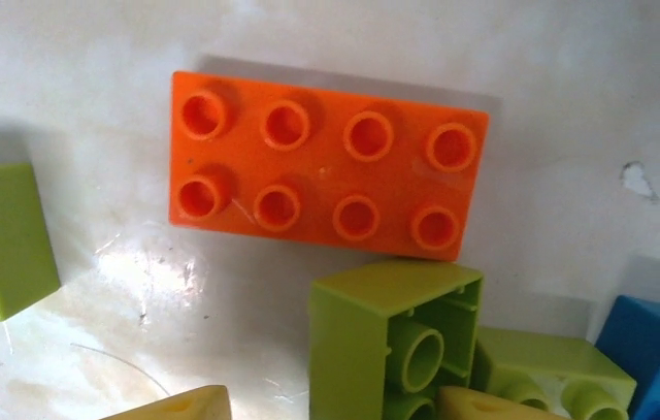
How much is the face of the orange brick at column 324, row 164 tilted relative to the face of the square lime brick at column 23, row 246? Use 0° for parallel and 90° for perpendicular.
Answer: 88°
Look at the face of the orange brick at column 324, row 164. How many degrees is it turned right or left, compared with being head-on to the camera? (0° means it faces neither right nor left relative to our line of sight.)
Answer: left by 2°
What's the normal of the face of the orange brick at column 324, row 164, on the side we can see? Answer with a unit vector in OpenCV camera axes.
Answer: x=-0.02, y=0.17, z=-0.99
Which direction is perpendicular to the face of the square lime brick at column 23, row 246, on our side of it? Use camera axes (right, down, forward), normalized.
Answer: x=1.00, y=-0.03, z=-0.07
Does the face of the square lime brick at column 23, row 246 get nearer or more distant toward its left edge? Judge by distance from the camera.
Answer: nearer
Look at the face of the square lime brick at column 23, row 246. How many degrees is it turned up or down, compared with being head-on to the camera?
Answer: up by 3°
